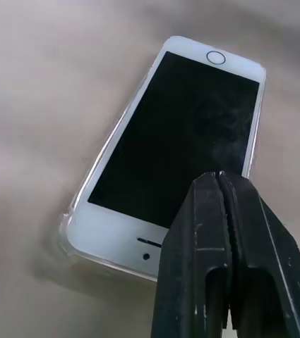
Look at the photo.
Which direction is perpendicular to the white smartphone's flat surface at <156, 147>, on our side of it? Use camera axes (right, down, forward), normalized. [0.05, -0.53, -0.85]
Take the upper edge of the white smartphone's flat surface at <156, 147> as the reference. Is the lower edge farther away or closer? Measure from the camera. Closer.
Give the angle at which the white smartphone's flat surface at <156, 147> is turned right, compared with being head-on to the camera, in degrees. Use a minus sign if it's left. 5
